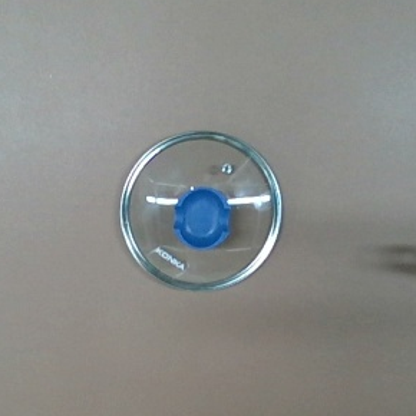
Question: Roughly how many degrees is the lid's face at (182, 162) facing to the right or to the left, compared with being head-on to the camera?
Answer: to the right by 1 degree

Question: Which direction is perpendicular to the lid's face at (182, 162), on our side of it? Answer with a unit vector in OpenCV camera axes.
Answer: [0.07, 0.09, -0.99]

